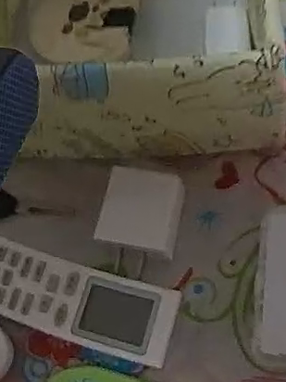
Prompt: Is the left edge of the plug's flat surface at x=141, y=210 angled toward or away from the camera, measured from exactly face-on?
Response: away from the camera

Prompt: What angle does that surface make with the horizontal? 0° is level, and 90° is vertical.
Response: 1°

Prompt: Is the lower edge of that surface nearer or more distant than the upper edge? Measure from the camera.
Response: nearer

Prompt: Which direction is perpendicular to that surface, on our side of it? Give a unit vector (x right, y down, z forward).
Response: [-0.23, -0.37, -0.90]

